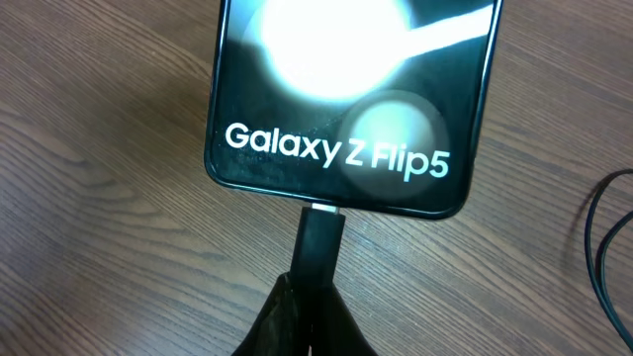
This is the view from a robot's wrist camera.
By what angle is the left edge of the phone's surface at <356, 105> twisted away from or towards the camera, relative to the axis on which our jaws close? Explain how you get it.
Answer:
Normal (right, down, forward): [-0.05, 0.11, -0.99]
Line between the fingertips: [1.00, 0.01, 0.00]
Result: Away from the camera by 3 degrees
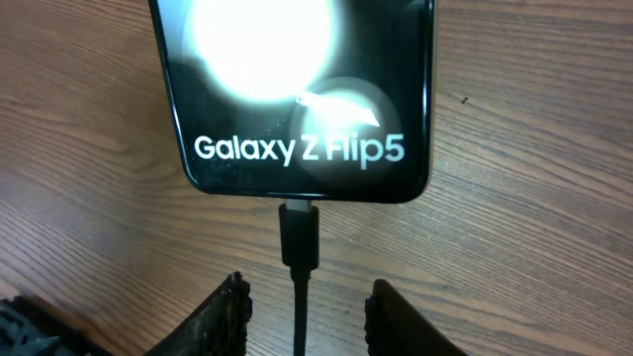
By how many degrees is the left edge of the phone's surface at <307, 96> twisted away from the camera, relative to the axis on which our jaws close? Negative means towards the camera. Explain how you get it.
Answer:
Normal (right, down, forward): [-0.23, 0.31, -0.92]
Line between the fingertips: [1.00, 0.01, 0.00]
Result: 13
